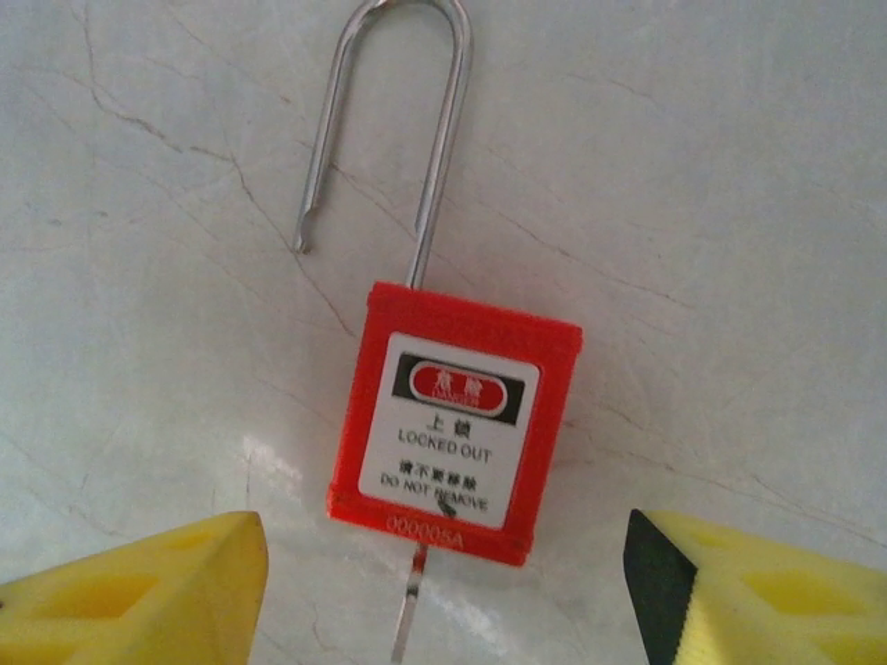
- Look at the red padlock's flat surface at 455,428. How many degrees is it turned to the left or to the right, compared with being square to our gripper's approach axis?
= 6° to the left
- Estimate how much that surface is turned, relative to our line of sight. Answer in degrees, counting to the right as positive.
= -4
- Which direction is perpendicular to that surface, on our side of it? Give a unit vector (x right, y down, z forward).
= (-0.09, 0.06, -0.99)
